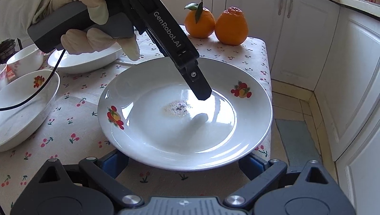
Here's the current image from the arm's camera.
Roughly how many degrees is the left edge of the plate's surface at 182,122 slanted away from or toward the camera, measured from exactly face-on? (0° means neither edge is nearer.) 0°.
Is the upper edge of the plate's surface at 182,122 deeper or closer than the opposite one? Deeper.
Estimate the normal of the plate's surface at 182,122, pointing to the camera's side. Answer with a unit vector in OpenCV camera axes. x=0.03, y=-0.72, z=-0.69
